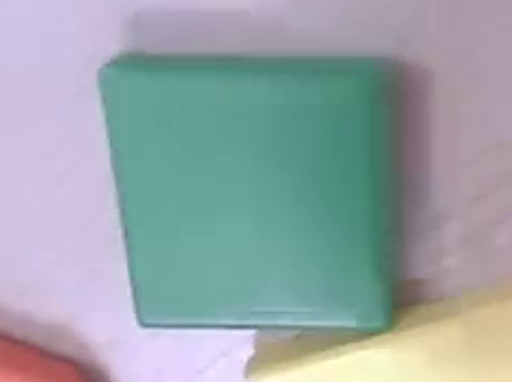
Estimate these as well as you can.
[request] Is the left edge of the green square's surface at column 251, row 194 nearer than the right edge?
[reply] no
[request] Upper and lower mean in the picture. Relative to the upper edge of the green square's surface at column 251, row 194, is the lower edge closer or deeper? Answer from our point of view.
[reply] deeper
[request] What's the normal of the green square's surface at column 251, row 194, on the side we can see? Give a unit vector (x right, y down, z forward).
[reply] [-0.21, 0.30, -0.93]
